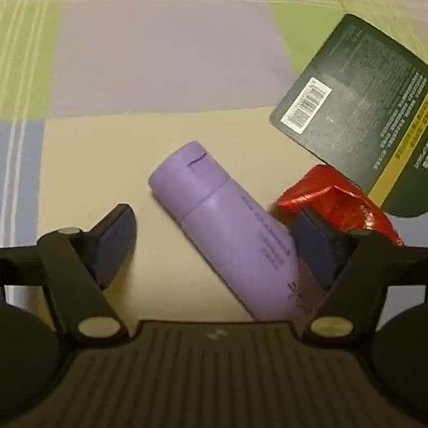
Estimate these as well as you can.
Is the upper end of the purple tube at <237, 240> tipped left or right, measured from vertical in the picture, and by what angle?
40° left
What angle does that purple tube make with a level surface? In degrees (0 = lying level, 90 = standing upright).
9°
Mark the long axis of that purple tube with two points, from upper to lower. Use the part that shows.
<169, 156> and <307, 321>
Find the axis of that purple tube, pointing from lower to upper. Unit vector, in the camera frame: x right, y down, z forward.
x=-0.63, y=-0.78, z=0.01
